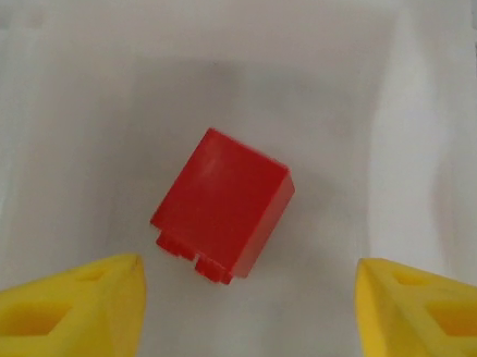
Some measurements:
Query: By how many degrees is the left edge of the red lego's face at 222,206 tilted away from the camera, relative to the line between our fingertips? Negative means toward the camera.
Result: -2
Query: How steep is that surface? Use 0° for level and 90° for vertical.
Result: 0 degrees
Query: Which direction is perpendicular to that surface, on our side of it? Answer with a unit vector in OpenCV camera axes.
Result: x=-0.01, y=-0.16, z=-0.99
